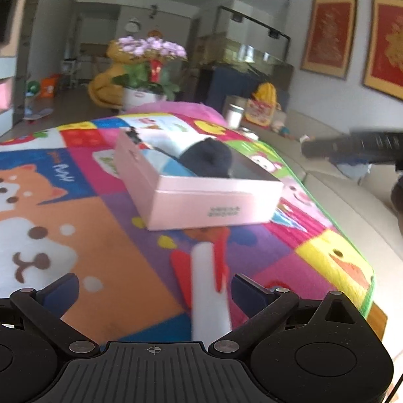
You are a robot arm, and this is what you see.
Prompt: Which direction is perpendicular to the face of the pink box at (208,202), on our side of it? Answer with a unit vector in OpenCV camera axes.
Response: x=0.48, y=0.49, z=-0.72

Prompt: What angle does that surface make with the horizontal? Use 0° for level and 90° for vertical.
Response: 87°

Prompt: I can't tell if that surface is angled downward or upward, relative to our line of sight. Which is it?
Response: downward

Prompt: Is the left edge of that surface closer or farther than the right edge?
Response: closer

